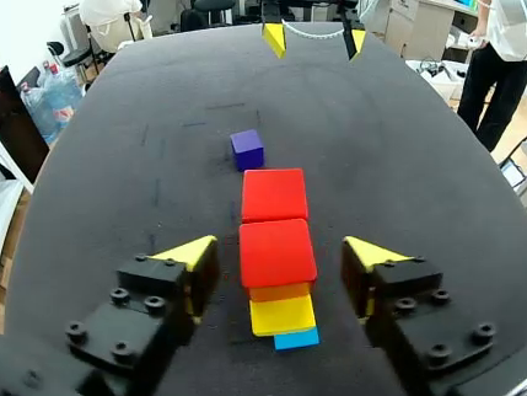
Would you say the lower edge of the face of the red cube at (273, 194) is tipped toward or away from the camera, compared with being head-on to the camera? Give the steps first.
Normal (right, down, forward): (-0.03, -0.56, -0.82)
Result: toward

